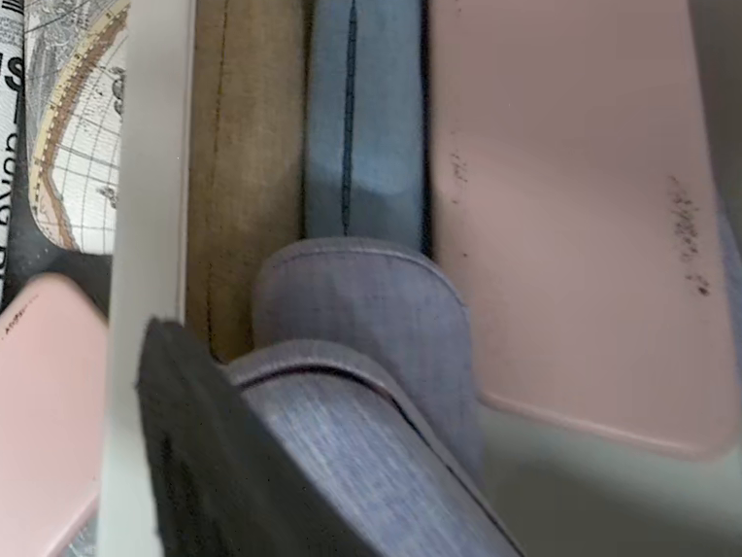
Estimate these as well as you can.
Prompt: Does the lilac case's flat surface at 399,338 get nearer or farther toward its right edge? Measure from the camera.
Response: Farther

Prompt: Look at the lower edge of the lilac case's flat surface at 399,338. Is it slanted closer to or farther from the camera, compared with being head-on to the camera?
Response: Farther

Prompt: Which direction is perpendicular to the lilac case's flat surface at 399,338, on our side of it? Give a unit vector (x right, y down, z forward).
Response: x=0.41, y=0.09, z=-0.91

